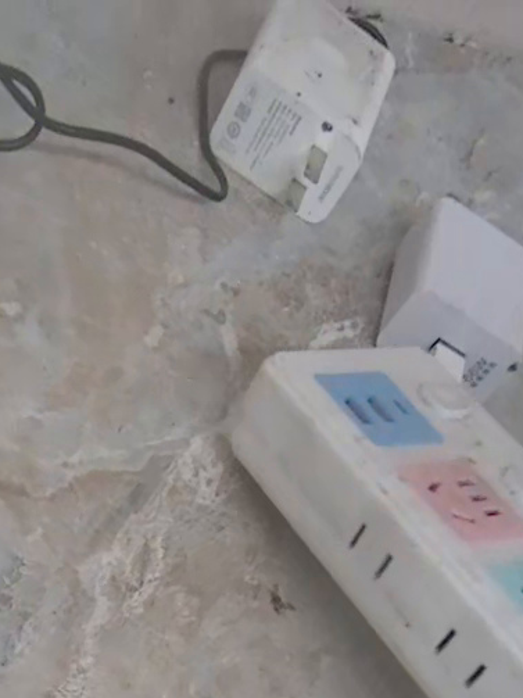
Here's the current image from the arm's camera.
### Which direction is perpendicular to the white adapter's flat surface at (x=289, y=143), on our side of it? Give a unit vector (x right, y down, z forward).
x=-0.22, y=0.53, z=-0.82

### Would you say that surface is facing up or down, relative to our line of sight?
Down

